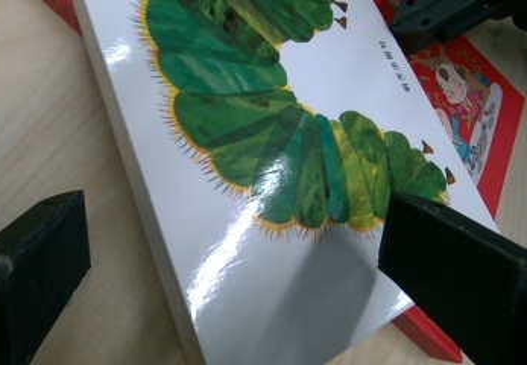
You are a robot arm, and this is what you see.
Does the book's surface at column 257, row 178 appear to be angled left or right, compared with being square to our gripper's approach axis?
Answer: right
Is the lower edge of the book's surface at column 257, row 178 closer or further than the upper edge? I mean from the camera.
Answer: closer
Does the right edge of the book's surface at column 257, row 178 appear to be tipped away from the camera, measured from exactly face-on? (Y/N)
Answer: Y
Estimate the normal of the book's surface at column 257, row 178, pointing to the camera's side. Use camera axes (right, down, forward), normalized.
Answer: x=0.48, y=-0.31, z=-0.82
